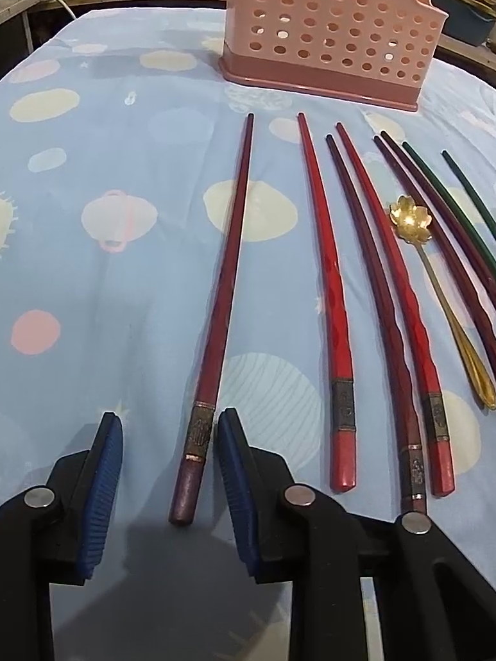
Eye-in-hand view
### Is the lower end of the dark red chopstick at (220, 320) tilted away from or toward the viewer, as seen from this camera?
Toward the viewer

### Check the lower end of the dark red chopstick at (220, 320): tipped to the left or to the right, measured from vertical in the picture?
To the left

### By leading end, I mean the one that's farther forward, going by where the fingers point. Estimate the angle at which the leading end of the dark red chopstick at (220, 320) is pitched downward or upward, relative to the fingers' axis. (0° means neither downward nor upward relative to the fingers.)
Upward by 42°

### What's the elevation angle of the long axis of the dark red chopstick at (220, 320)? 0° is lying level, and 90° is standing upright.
0°

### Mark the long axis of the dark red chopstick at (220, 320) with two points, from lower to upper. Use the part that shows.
(178, 525) and (250, 113)

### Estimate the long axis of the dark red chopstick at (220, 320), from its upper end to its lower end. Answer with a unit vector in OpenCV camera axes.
(-0.11, 0.83, -0.54)

